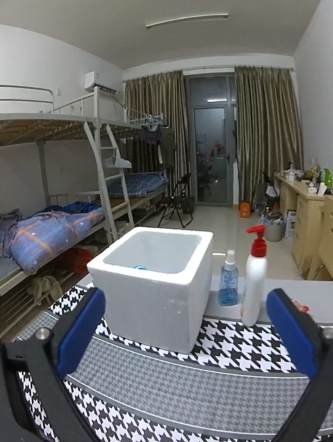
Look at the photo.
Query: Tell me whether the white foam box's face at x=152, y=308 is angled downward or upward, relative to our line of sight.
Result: Down.
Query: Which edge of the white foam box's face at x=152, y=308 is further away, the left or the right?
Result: Left.
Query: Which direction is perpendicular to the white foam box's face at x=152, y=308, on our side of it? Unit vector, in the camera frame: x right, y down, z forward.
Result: (-0.36, 0.32, -0.88)
